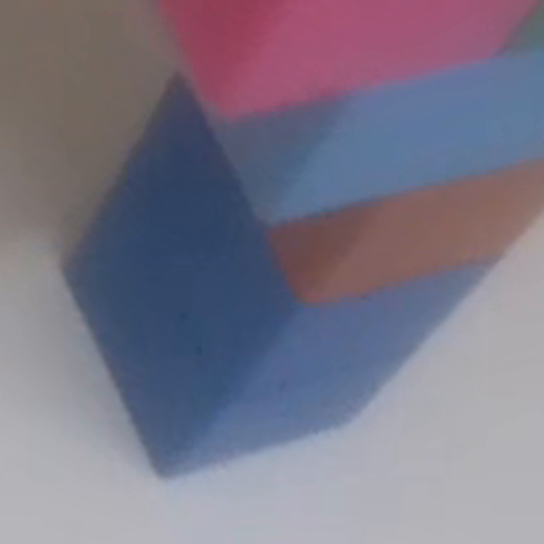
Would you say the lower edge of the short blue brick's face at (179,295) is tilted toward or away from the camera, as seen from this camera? Away from the camera.
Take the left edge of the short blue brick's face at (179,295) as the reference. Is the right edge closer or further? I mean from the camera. Closer.
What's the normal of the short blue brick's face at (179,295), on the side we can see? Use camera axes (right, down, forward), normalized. x=-0.72, y=0.18, z=-0.67
